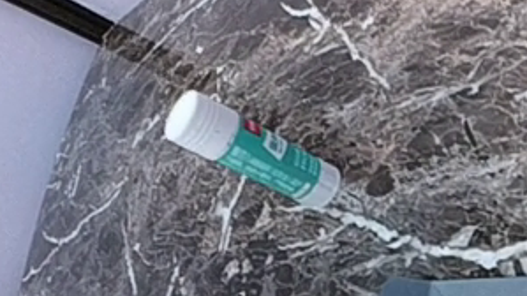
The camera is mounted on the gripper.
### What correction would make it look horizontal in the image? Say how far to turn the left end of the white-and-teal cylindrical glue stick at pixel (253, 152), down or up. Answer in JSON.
{"turn": "down", "degrees": 28}

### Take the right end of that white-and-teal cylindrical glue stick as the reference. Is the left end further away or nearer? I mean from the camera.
Nearer

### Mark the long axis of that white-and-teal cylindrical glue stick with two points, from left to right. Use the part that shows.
(171, 110) and (334, 196)

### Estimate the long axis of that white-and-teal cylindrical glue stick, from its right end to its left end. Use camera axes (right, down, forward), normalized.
[-0.76, -0.42, -0.50]

